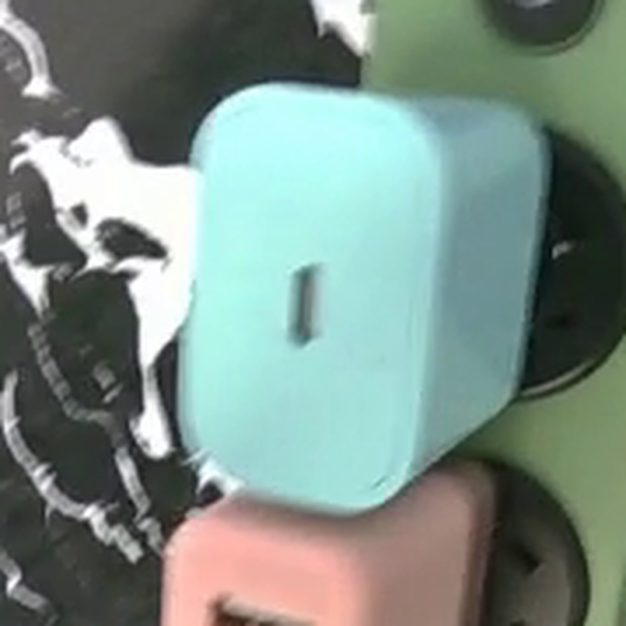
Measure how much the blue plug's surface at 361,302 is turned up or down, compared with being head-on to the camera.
8° down
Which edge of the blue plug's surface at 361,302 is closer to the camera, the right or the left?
right
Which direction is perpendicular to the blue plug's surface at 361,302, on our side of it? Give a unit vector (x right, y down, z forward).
[-0.39, 0.13, -0.91]
